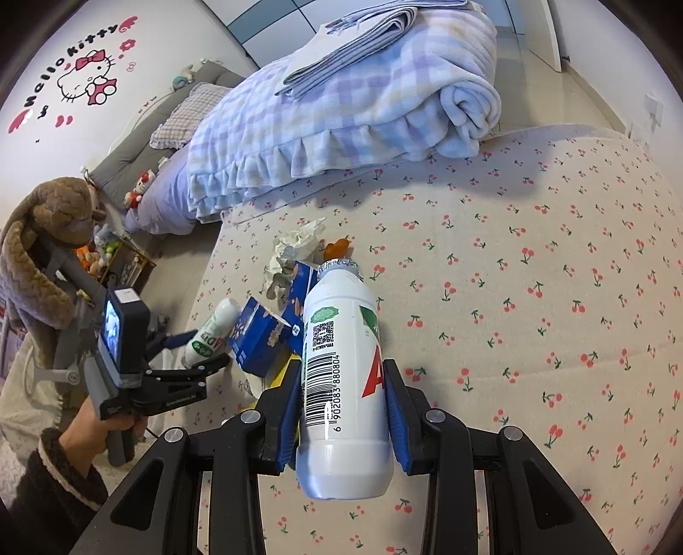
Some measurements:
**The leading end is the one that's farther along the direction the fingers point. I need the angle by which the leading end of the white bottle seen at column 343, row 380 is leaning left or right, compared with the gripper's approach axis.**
left by 3°

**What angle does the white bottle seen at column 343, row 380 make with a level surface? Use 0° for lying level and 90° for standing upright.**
9°

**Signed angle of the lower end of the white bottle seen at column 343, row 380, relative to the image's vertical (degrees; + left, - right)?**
-2

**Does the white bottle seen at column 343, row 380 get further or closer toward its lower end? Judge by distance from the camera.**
closer

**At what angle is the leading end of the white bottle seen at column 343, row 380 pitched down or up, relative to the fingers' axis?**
up by 36°

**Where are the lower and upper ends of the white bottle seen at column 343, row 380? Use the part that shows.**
column 348, row 499 and column 338, row 258

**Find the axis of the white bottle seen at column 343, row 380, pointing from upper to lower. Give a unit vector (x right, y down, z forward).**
[0.03, 0.72, -0.69]

